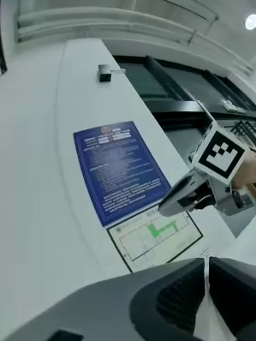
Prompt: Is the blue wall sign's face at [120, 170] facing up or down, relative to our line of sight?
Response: Up.

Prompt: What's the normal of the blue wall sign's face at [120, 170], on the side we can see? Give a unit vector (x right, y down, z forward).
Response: [0.00, -0.54, -0.84]

